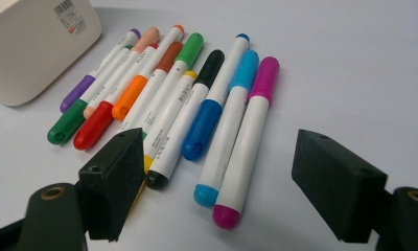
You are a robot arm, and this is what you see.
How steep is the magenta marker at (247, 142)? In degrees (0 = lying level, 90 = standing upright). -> 1°
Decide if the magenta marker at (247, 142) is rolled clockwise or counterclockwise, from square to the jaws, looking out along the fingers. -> CW
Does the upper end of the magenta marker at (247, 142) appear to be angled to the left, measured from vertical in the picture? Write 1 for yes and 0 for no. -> 0
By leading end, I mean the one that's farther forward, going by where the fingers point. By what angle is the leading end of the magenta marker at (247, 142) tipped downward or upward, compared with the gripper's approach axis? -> Up by 43°
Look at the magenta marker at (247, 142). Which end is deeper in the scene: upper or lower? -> Upper
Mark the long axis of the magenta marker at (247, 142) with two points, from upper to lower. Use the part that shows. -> (273, 57) and (220, 227)
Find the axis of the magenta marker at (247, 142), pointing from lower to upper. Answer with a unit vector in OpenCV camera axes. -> (0.34, -0.81, 0.48)
